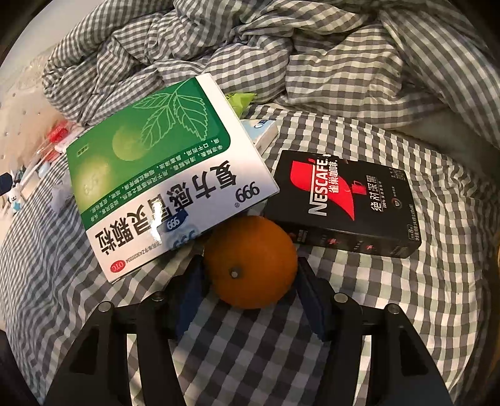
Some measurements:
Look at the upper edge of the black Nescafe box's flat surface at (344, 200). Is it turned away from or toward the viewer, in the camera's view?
away
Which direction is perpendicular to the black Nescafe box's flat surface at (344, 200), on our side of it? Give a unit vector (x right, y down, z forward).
[-0.14, -0.58, -0.80]
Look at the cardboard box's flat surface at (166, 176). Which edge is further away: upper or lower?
the upper edge
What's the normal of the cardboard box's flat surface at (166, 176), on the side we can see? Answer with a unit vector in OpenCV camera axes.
[0.20, -0.14, -0.97]
